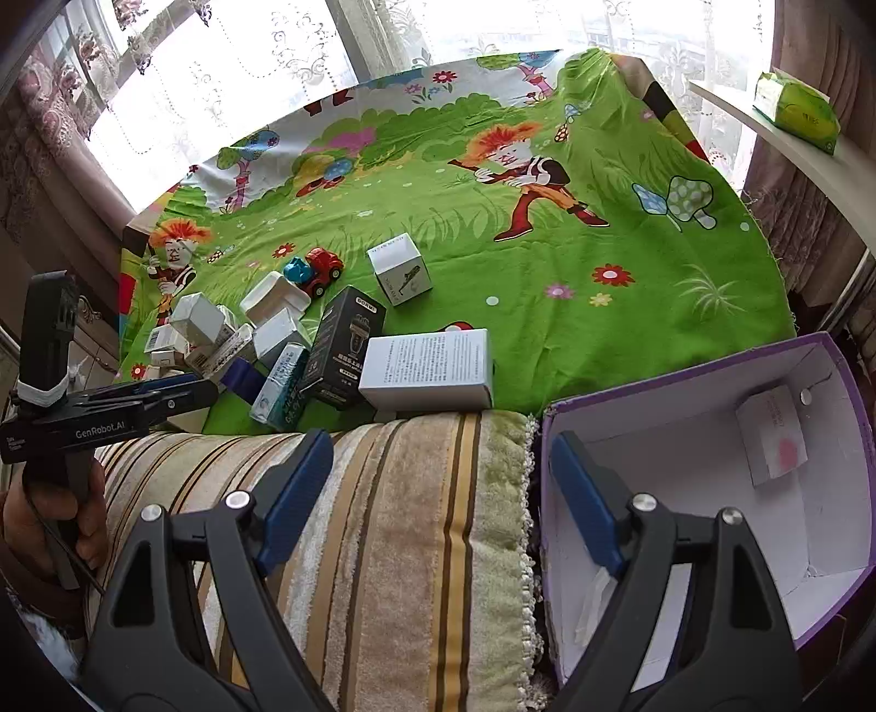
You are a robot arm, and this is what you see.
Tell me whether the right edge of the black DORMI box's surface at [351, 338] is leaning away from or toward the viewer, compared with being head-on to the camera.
away
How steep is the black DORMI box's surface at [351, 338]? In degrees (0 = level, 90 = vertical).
59 deg
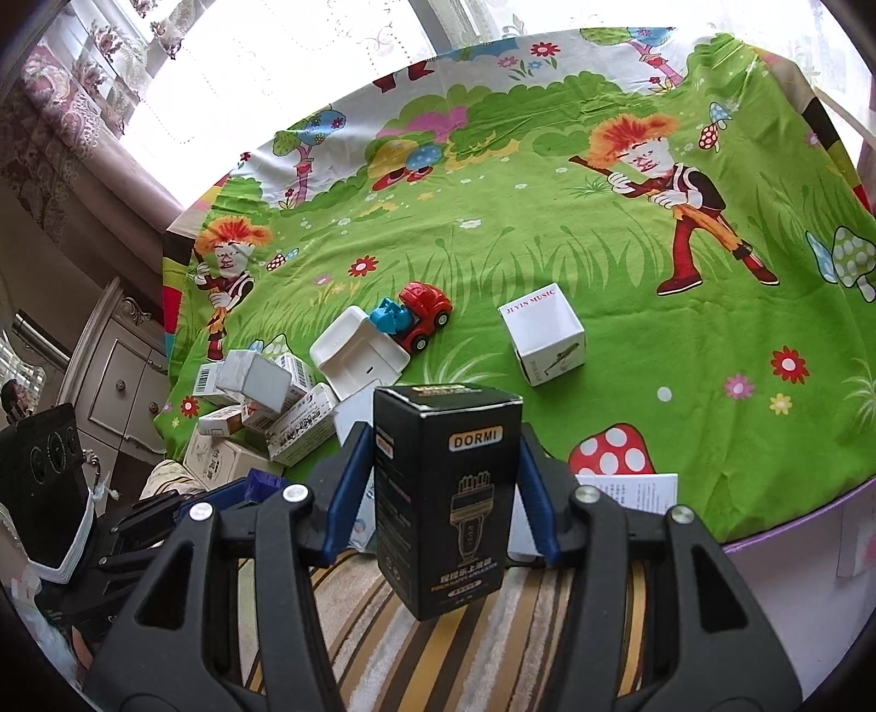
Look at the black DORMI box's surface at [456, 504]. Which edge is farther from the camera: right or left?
right
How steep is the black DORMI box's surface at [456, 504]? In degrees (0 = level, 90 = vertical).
62 deg
